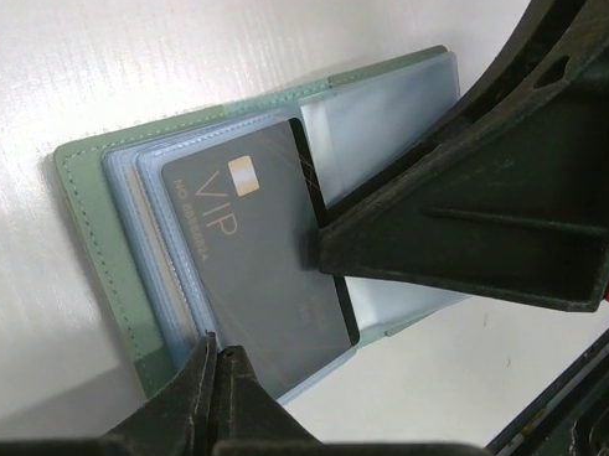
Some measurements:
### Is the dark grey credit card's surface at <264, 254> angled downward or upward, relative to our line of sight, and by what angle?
upward by 1 degree

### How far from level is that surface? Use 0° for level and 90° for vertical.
1 degree

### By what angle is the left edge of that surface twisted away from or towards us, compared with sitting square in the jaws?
towards us by 32 degrees

